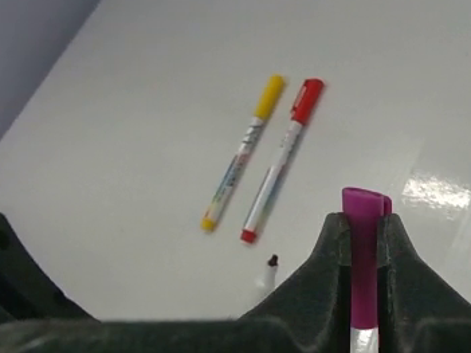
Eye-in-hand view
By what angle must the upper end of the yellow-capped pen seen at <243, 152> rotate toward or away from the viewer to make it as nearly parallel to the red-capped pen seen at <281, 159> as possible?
0 degrees

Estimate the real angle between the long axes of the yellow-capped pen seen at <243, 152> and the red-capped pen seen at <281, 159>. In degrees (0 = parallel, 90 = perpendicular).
1 degree

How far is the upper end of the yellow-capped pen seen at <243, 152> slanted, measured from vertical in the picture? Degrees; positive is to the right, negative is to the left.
26

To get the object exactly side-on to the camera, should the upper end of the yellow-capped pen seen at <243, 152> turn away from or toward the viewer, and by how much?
Turn it toward the viewer by 15 degrees

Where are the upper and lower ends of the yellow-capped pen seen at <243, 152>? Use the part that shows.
<280, 76> and <205, 230>

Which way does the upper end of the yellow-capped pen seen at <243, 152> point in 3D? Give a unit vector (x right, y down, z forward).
x=0.41, y=-0.88, z=0.21

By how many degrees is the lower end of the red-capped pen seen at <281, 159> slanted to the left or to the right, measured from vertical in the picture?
Left by 23 degrees

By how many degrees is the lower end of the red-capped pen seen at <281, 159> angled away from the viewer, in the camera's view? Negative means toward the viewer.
-16

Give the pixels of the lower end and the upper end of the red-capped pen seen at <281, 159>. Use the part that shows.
<246, 242> and <316, 78>

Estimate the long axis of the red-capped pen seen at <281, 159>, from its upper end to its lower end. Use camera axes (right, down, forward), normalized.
x=-0.39, y=0.90, z=-0.21

